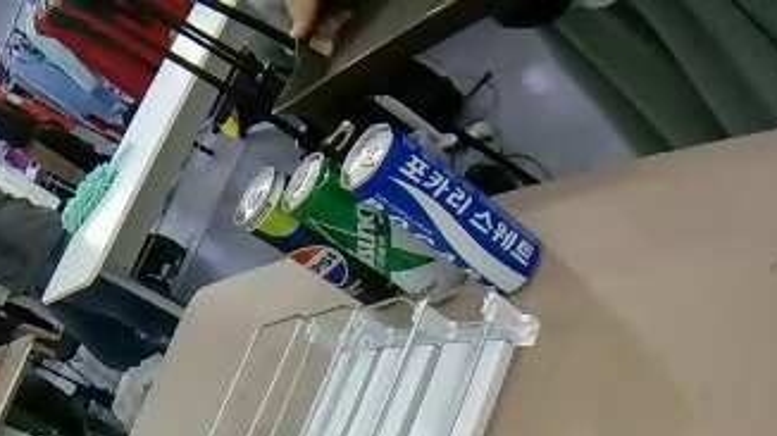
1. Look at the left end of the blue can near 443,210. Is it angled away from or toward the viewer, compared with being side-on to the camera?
toward the viewer
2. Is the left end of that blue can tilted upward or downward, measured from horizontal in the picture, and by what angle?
upward by 35°
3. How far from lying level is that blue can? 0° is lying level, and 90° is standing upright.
88°
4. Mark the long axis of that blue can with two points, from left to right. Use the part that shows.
351,149 and 533,275
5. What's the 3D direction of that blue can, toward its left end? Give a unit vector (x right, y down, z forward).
(-0.76, -0.48, -0.43)
